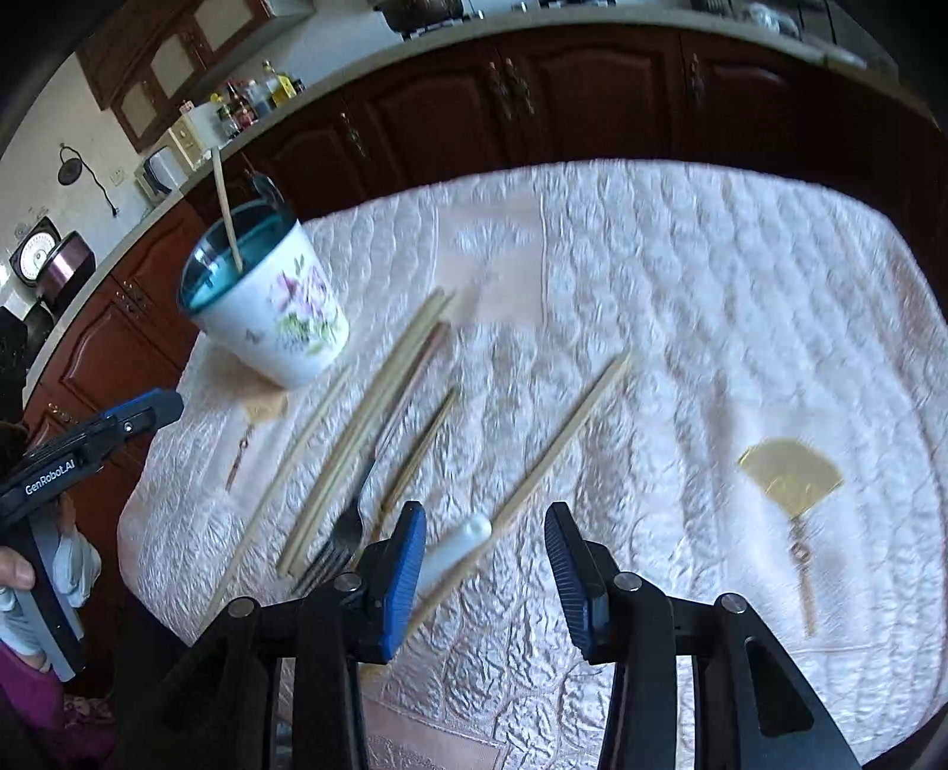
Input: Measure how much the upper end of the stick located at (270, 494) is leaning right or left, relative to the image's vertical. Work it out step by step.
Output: Ends: upper (352, 366); lower (204, 628)
Result: 30° right.
